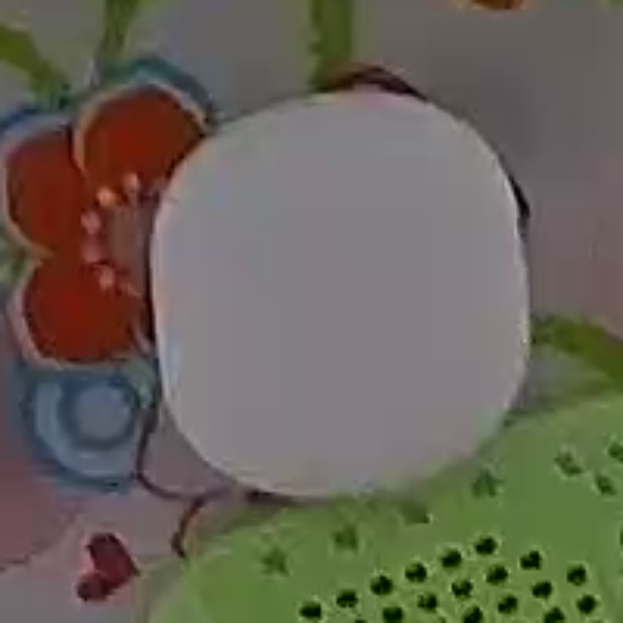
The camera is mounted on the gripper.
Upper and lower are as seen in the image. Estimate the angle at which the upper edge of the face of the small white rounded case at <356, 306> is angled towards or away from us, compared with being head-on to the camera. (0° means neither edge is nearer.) towards by 7 deg
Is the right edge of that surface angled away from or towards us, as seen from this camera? away
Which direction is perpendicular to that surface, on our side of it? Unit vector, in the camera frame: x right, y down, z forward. [0.13, 0.12, -0.98]
